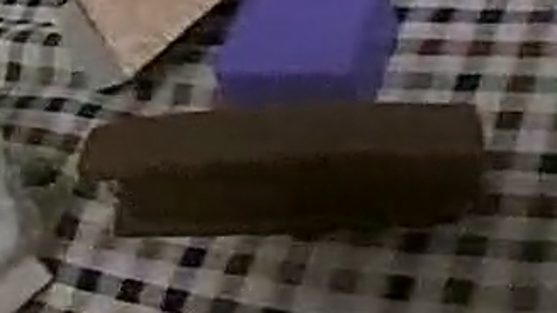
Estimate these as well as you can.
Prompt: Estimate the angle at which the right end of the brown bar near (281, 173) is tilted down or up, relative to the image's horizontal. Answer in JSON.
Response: {"direction": "up", "degrees": 2}

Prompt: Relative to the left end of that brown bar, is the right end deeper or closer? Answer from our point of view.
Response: closer

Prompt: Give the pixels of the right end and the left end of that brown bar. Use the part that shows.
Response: (486, 160) and (79, 177)

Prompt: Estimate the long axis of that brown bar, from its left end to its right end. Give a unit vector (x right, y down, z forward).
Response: [0.93, -0.07, -0.36]

